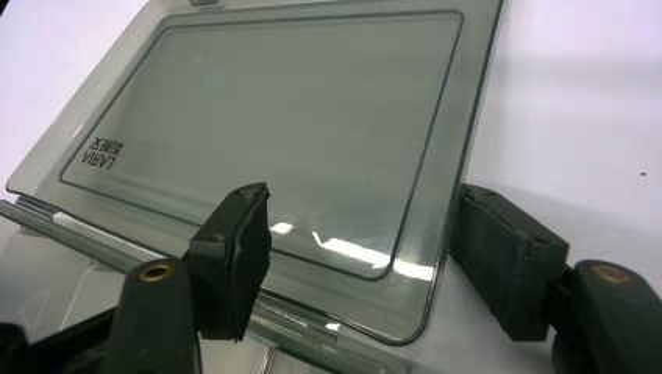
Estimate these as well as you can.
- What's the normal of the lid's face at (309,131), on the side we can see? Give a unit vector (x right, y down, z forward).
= (-0.35, -0.35, -0.87)
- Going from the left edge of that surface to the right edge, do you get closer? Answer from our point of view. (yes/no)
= yes
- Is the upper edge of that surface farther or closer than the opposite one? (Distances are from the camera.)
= farther
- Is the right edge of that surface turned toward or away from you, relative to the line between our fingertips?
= toward me
